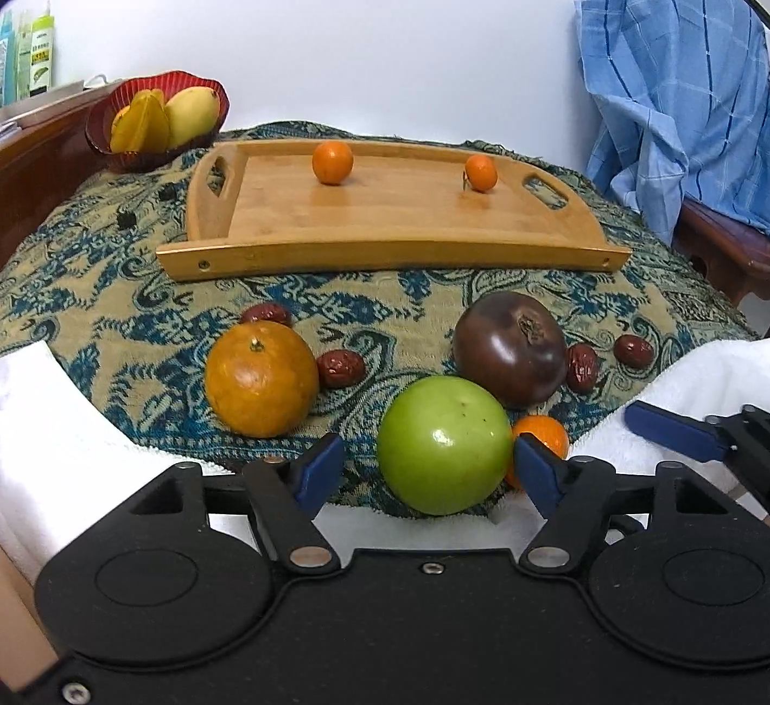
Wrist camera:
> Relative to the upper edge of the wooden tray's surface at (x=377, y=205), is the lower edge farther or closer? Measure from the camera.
Closer.
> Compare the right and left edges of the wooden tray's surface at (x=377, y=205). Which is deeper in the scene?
Right.
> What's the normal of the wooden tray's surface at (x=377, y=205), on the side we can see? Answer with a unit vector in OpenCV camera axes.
[0.11, -0.73, -0.68]
